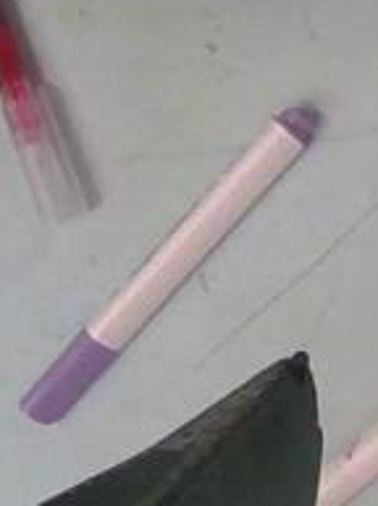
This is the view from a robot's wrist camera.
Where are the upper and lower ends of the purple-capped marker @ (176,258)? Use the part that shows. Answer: (311,109) and (32,418)
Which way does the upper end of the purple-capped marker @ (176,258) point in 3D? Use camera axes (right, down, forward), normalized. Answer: [0.65, -0.75, -0.11]
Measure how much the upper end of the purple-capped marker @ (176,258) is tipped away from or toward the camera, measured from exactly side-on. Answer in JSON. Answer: {"direction": "toward", "degrees": 7}
